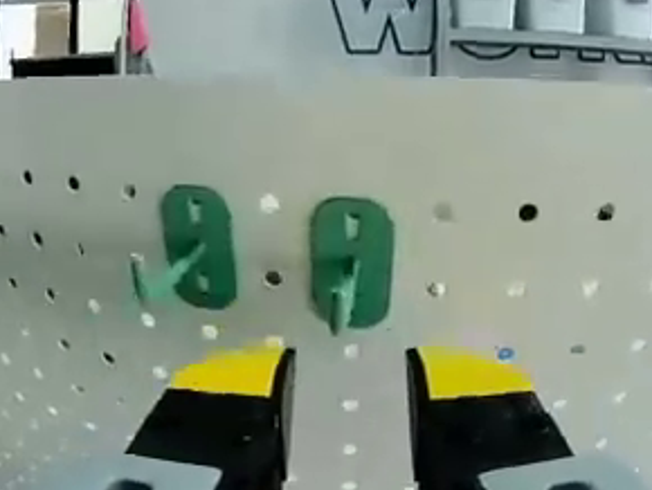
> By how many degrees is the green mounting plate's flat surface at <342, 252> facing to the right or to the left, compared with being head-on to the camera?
to the left by 9 degrees
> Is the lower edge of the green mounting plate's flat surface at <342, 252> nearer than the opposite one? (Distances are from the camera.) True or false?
false
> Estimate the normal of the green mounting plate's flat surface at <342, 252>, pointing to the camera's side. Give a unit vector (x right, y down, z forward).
[-0.18, 0.39, -0.90]
